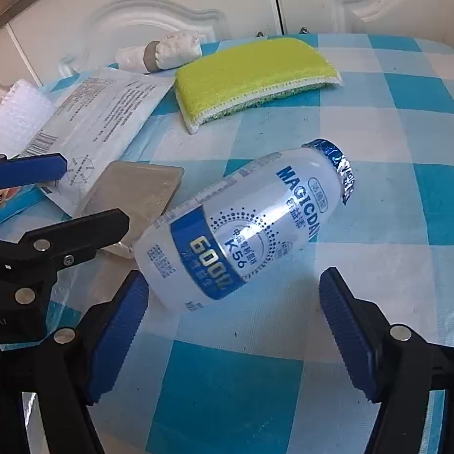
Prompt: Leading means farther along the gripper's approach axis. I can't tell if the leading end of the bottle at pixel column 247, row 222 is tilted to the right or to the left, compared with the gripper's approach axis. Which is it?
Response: Right

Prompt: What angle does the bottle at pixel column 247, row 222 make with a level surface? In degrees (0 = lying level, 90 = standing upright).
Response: 2 degrees

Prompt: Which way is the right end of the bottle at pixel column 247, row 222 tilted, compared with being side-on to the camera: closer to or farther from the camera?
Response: Farther

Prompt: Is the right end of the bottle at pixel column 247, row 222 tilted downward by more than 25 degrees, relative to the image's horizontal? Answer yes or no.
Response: No

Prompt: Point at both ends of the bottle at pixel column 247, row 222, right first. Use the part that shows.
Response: column 343, row 155 and column 149, row 288

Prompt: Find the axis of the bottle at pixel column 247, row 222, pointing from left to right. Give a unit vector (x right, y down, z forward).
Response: [0.82, -0.56, 0.10]

